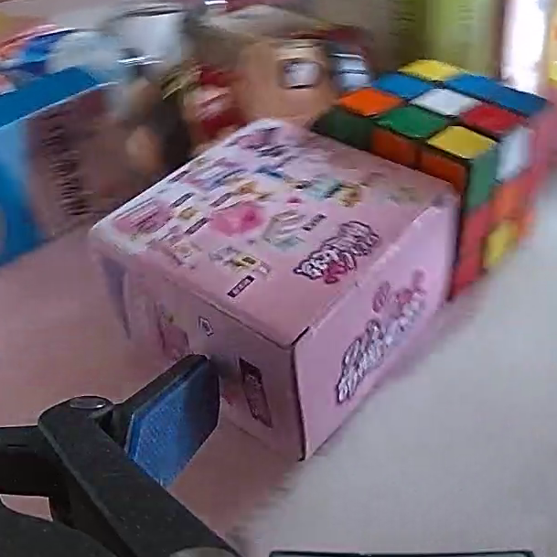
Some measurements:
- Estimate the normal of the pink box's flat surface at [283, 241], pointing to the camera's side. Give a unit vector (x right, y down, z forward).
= [-0.09, -0.73, -0.68]
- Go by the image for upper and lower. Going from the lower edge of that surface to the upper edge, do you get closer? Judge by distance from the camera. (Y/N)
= N
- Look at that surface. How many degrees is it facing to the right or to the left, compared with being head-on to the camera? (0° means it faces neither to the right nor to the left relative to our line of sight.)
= 7° left
